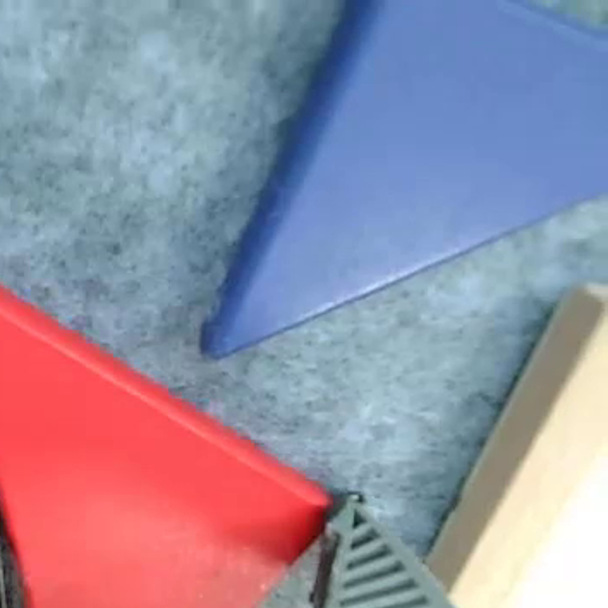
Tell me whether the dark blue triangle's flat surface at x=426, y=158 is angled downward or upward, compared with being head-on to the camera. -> down
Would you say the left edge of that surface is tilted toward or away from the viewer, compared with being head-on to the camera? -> toward
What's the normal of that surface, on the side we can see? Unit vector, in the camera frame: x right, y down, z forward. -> [0.25, 0.42, -0.87]
